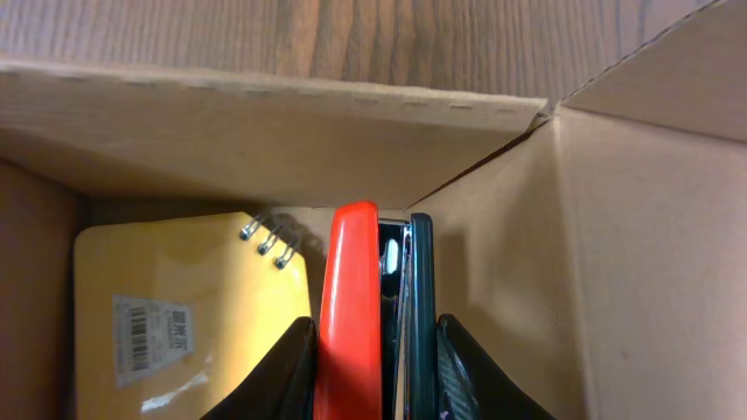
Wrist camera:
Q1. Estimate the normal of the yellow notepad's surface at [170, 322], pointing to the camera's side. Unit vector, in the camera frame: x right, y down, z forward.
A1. x=0.22, y=-0.17, z=-0.96

